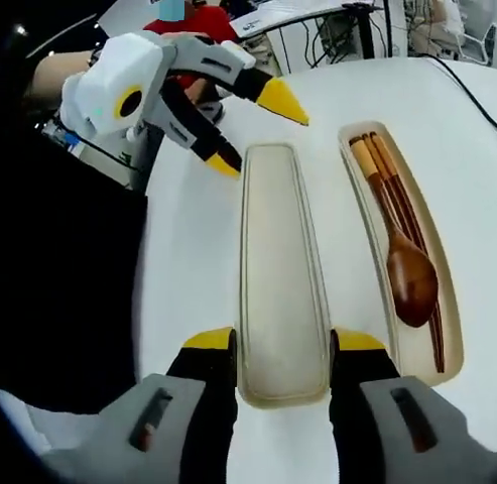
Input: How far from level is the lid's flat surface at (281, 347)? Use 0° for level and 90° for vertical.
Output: 23°
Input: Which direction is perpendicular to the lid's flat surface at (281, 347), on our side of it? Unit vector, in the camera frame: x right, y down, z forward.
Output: x=-0.09, y=-0.54, z=-0.84
